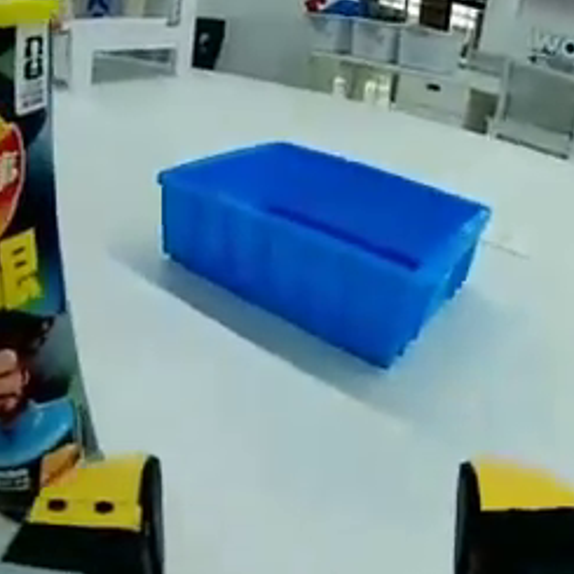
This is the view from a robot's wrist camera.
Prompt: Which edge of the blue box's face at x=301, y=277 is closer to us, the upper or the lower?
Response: the upper edge

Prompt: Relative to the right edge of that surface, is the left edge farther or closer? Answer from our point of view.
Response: farther

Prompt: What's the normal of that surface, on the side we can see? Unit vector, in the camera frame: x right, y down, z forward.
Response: x=-0.60, y=0.40, z=-0.70

